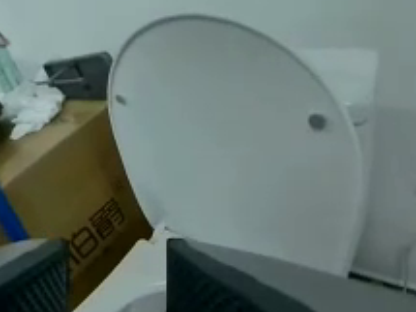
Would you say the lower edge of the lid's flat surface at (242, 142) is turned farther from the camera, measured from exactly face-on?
yes
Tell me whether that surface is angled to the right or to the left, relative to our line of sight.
left
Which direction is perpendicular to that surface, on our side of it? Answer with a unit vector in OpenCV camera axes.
(-0.54, 0.54, -0.64)
